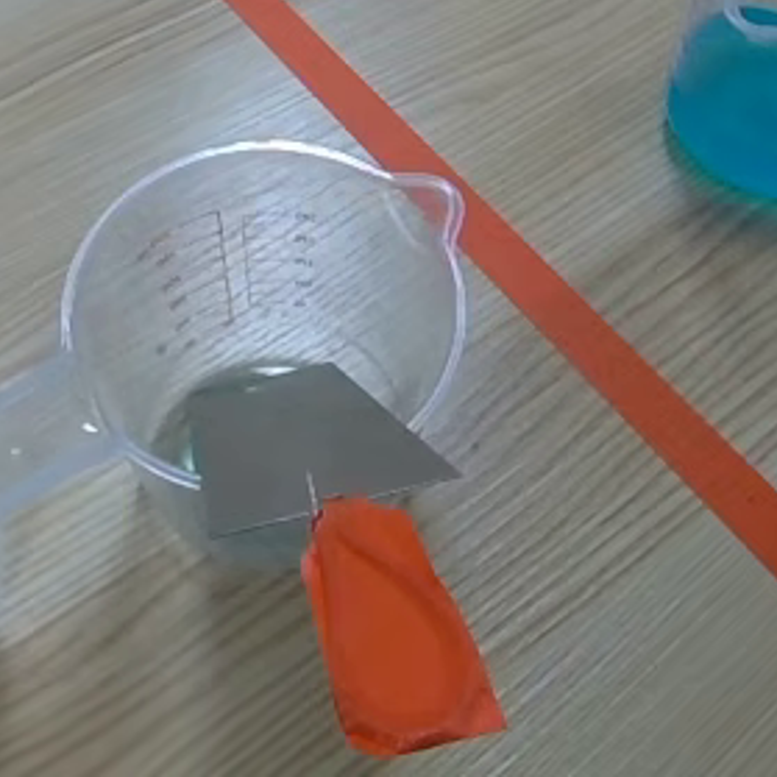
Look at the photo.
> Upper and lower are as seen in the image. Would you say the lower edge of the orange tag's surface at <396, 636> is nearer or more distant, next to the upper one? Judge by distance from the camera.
nearer
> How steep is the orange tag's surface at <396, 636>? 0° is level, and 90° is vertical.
35 degrees
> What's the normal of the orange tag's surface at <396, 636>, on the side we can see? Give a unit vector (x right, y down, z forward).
x=-0.13, y=-0.87, z=-0.48
